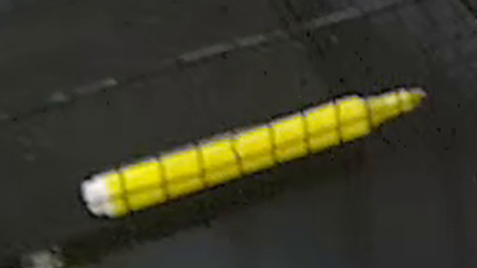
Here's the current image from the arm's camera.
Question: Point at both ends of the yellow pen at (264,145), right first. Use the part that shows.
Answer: (424,94) and (83,203)

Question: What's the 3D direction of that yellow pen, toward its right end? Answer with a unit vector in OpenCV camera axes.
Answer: x=0.93, y=-0.28, z=0.24

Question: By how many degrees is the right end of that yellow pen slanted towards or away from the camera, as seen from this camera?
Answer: away by 15°

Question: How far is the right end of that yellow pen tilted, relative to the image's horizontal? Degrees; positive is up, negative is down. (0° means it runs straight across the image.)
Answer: 18

